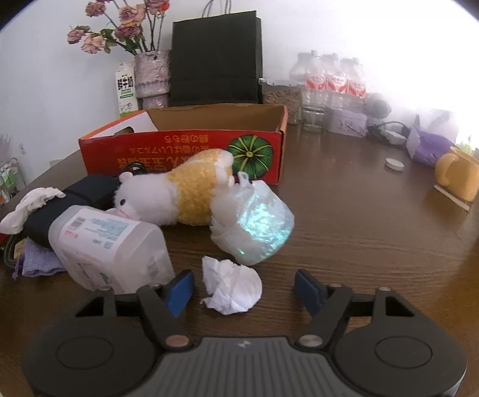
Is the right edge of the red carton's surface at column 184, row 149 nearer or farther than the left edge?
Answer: Nearer.
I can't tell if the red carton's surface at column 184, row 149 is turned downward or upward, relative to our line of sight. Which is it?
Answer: Downward.
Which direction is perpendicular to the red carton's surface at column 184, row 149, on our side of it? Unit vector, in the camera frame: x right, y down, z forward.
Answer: [-0.14, 0.56, -0.82]
